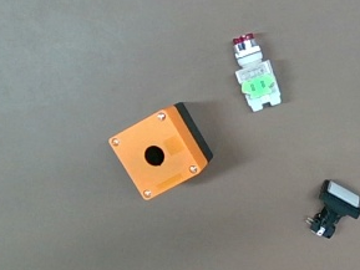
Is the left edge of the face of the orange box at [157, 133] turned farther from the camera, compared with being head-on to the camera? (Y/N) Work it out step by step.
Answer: Normal (right, down, forward): [-0.27, 0.19, -0.94]
Result: Y
